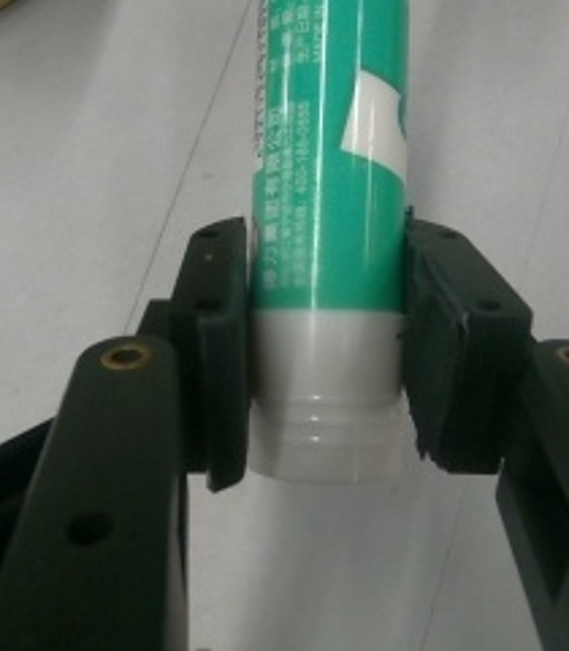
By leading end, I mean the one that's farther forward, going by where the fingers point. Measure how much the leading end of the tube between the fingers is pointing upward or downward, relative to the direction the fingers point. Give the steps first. Ends: upper (333, 0); lower (324, 481)
Axis, lower to upper (right, down, forward): (0.02, -1.00, -0.01)
Fingers: (0.00, -0.30, 0.95)
Result: up by 73 degrees
